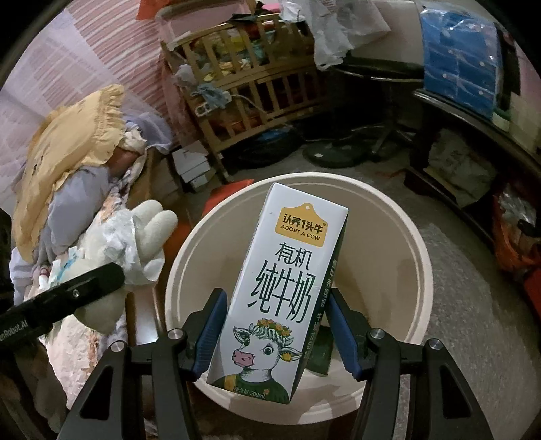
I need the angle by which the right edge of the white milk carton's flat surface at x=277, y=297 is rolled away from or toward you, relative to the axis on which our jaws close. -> 2° away from me.
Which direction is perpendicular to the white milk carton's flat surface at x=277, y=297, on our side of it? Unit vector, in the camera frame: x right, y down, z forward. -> (0.04, -0.29, -0.96)
